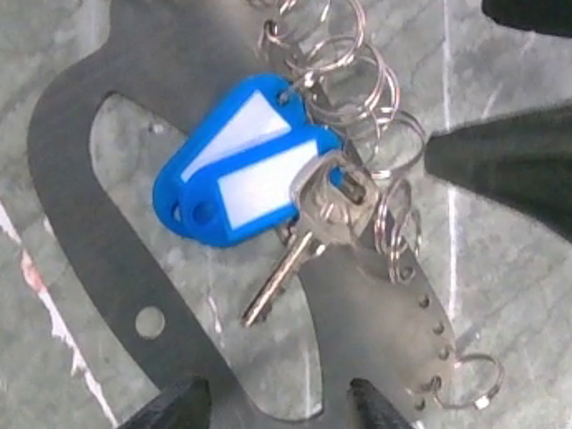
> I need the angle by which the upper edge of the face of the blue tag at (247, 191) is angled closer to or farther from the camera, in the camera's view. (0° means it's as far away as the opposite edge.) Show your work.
Normal (right, down, forward): (0.40, 0.05, -0.91)
Result: Closer to the camera by 1°.
